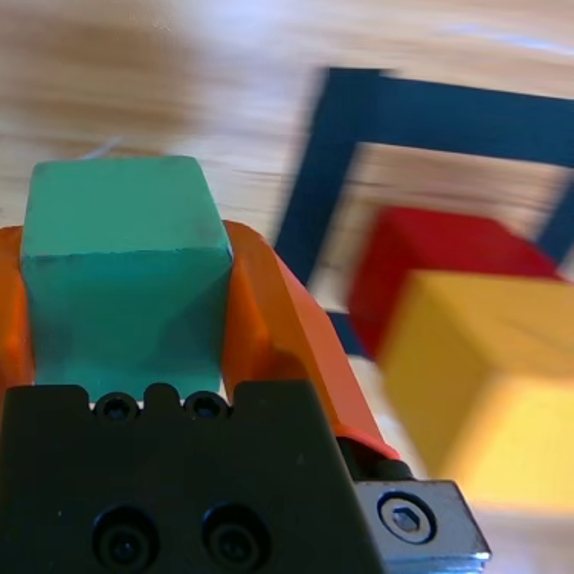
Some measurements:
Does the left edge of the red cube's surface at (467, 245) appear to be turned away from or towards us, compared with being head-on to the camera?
Towards us.
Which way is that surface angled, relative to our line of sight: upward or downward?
Upward.
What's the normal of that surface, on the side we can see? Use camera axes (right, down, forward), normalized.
(0.27, -0.81, -0.52)
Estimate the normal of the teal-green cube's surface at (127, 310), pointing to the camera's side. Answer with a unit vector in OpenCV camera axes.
(0.28, 0.53, -0.80)
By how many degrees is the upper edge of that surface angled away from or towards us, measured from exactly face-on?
Towards us by 35 degrees.
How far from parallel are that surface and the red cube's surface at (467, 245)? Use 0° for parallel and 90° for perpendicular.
87 degrees.
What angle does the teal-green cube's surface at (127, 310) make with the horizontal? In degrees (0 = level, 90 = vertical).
4 degrees.
